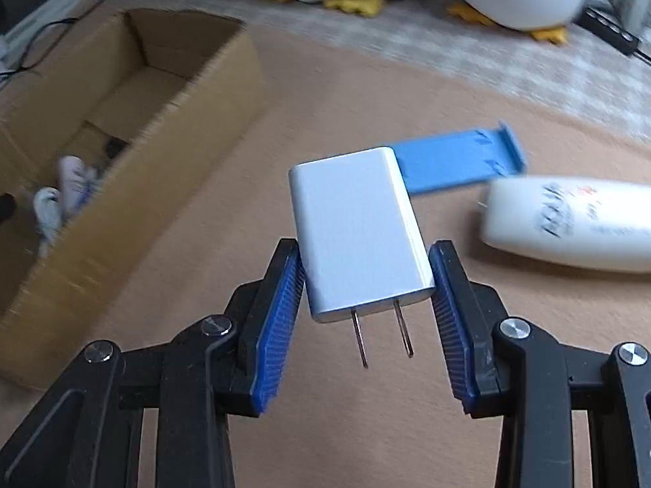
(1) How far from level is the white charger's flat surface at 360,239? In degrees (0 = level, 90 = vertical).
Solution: 14 deg
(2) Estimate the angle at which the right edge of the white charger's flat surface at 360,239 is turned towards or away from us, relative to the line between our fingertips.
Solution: towards us by 3 deg
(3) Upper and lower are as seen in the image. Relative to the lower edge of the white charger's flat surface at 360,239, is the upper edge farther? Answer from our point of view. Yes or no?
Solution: yes
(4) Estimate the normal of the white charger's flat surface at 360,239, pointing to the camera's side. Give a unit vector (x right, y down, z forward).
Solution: (-0.15, -0.23, -0.96)
